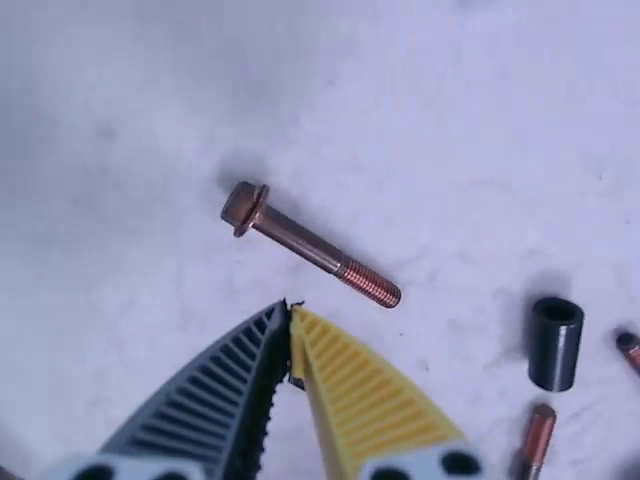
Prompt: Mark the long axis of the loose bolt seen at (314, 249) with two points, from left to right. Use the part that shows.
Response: (227, 197) and (400, 301)

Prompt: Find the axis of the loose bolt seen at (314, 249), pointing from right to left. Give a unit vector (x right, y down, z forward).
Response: x=-0.81, y=-0.49, z=-0.32

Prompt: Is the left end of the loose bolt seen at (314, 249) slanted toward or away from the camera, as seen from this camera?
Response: toward

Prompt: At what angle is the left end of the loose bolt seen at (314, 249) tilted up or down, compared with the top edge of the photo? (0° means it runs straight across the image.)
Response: 31° up

